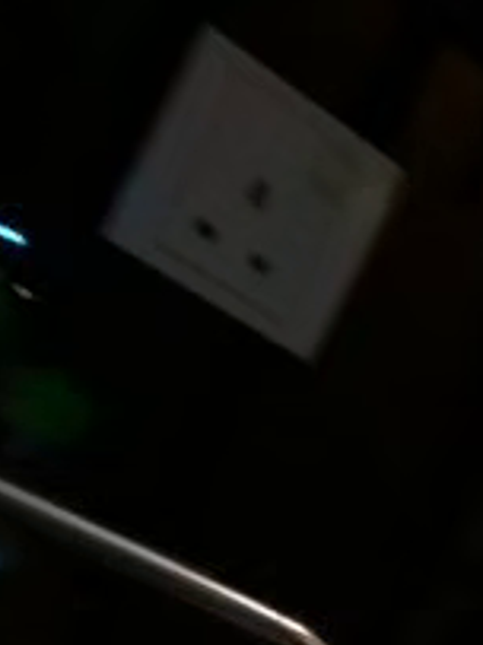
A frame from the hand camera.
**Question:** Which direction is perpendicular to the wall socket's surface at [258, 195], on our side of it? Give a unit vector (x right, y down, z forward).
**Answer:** [0.26, 0.02, -0.97]

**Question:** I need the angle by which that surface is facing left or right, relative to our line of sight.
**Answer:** 16 degrees right

